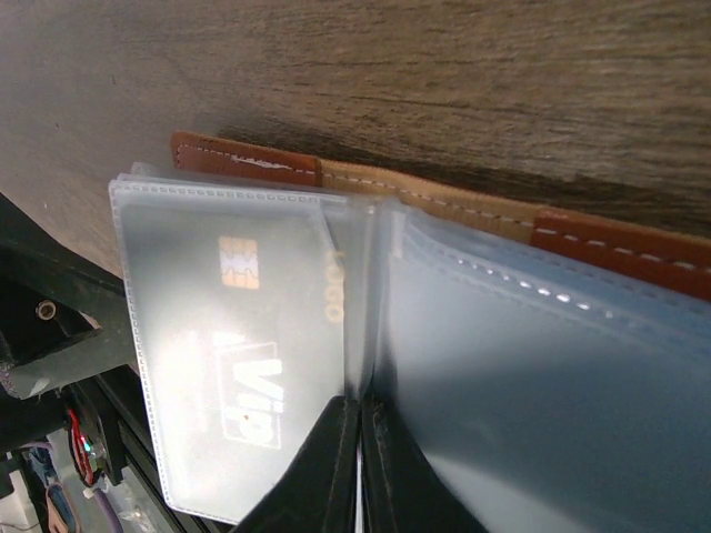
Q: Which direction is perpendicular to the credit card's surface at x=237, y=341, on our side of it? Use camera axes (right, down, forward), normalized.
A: (-0.26, 0.36, -0.89)
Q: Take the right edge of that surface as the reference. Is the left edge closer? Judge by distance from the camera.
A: No.
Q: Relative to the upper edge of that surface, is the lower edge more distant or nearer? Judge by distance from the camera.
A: More distant.
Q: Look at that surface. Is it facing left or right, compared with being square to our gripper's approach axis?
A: Left.
